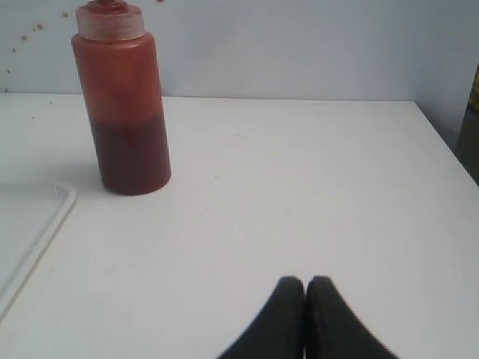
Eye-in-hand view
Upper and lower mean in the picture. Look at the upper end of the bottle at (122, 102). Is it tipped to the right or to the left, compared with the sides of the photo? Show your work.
Ends: upper (106, 0); lower (137, 194)
Result: Left
